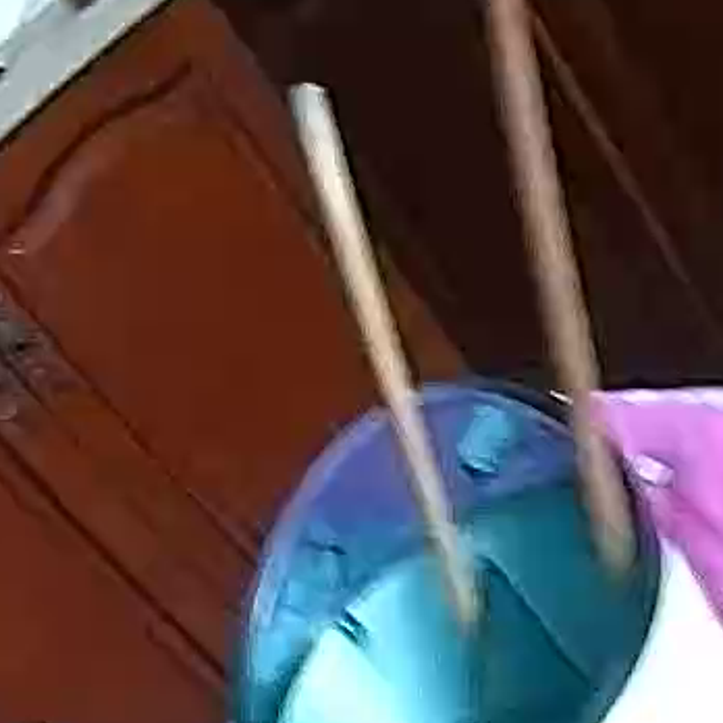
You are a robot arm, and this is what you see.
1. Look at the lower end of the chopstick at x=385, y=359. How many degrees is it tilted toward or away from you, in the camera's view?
0°.
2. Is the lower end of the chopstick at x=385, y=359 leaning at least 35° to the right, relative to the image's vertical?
No.
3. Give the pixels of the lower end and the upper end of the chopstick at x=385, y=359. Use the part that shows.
x=479, y=634 and x=307, y=81
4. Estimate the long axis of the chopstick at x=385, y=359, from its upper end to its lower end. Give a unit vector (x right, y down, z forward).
[0.32, 0.95, 0.00]
